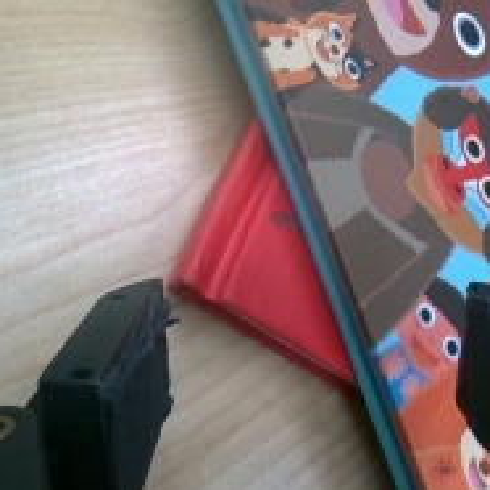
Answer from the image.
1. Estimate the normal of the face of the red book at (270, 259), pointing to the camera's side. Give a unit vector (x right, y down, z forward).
(0.41, -0.28, -0.87)
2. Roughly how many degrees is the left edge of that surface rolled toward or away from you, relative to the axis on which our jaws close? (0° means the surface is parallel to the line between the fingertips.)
toward by 25°
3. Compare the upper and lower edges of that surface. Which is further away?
upper
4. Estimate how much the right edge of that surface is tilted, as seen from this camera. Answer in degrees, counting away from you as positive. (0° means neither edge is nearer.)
27
